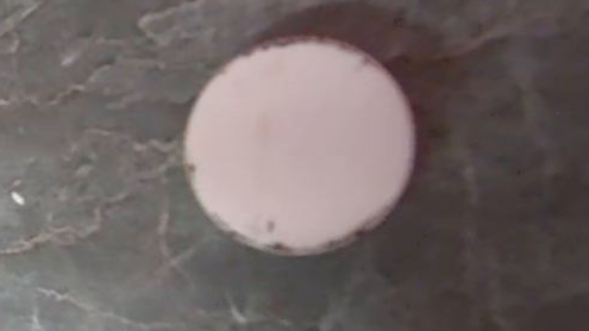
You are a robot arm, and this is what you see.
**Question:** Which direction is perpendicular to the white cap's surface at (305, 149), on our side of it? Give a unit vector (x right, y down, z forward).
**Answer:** (-0.11, -0.04, -0.99)

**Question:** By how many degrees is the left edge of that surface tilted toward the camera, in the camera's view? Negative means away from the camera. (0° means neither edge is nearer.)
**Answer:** -6

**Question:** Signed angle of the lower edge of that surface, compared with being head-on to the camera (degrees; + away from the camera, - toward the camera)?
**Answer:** -3

